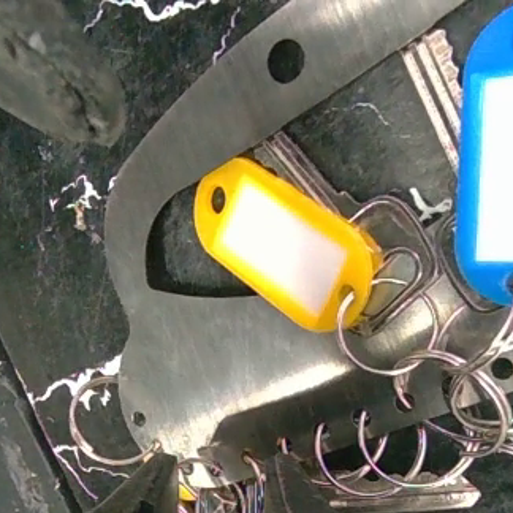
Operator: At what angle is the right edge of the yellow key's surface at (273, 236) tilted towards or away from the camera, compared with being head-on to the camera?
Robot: 27 degrees towards.
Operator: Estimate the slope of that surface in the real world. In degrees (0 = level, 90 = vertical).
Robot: 18 degrees.
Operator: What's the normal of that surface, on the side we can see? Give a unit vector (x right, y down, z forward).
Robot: (-0.46, -0.16, -0.87)
